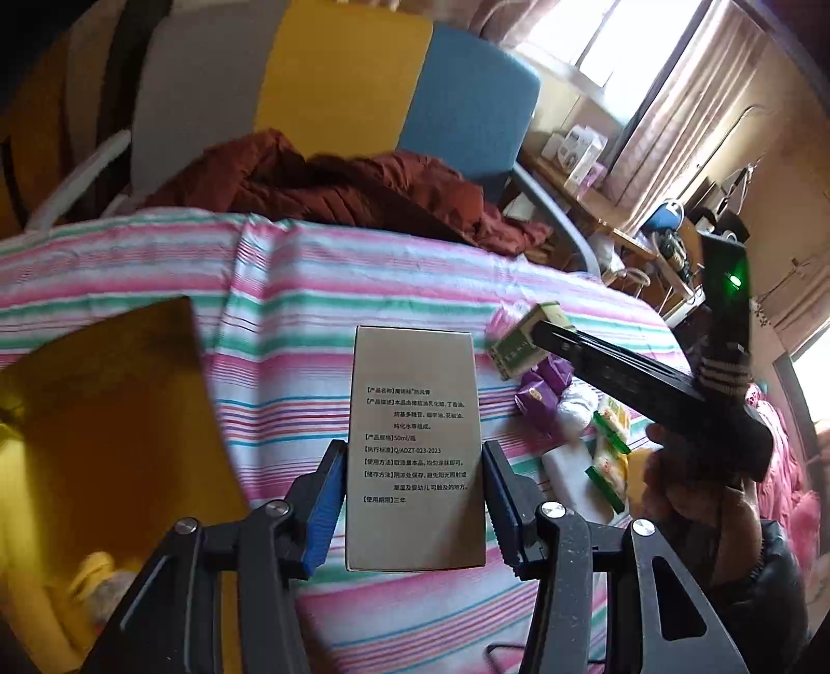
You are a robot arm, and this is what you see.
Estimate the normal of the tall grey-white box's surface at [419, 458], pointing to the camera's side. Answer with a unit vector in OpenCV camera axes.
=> (0.11, -0.50, -0.86)
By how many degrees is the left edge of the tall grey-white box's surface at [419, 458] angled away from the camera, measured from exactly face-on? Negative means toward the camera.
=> -7
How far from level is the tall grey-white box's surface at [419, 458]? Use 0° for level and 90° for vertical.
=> 16°
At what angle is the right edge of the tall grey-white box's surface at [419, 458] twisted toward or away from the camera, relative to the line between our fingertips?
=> 5° away
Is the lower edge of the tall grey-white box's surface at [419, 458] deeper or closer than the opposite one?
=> closer
